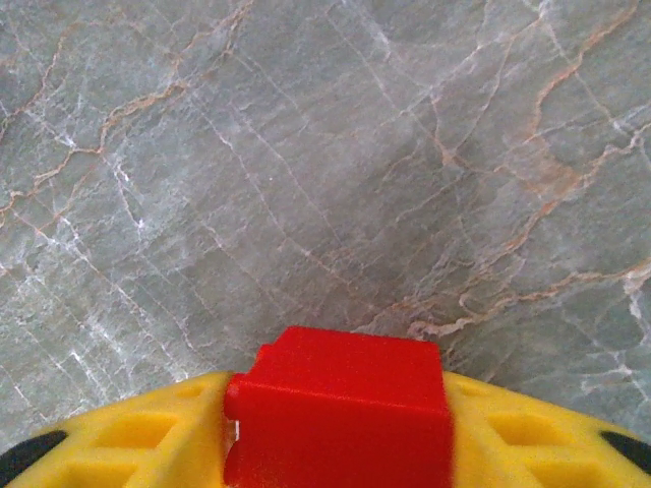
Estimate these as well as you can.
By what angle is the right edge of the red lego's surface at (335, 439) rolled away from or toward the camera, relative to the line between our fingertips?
toward by 8 degrees

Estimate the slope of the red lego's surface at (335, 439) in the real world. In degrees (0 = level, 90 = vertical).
3 degrees

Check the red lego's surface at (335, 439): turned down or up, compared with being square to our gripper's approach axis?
up

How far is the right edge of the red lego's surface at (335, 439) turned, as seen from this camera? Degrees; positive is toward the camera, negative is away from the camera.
9

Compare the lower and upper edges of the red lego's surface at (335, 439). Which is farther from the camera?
lower

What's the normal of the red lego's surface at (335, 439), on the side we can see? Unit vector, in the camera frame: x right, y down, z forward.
[-0.16, 0.13, -0.98]

